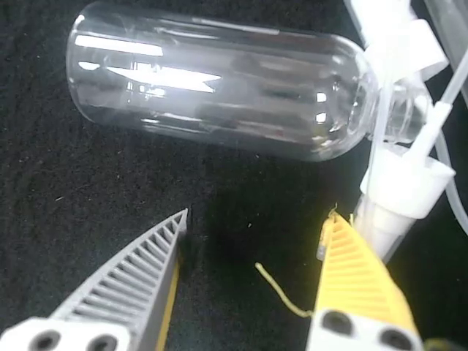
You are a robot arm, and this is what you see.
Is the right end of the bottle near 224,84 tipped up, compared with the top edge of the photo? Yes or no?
no

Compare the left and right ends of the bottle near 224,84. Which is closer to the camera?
the right end

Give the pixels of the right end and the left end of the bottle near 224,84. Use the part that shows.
375,111 and 66,56

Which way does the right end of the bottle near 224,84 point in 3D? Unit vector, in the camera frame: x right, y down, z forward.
[0.98, 0.20, -0.07]

